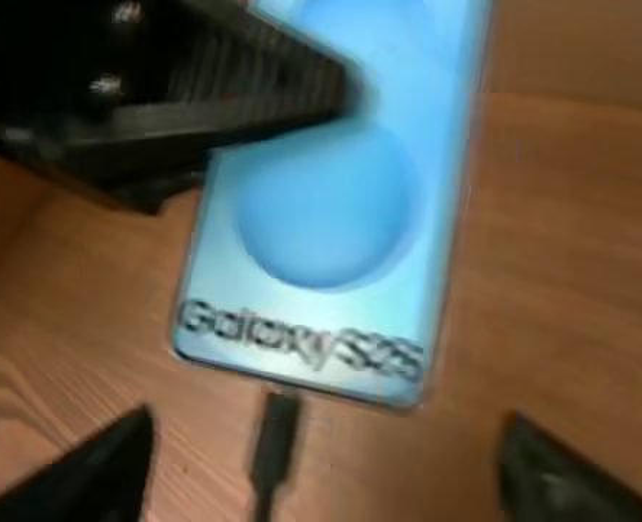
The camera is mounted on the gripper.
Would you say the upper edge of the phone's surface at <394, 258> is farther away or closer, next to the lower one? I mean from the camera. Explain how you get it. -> Normal (right, down, forward): (-0.17, -0.19, -0.97)
Result: Farther away.
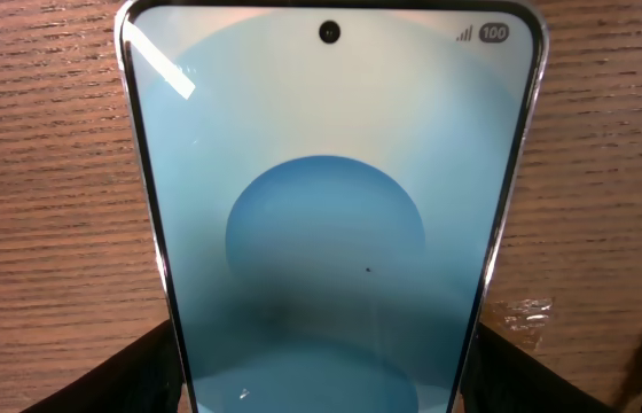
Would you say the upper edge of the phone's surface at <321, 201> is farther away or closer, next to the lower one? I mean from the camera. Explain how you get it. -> Normal (right, down, forward): (-0.03, 0.40, -0.92)
Result: Closer.
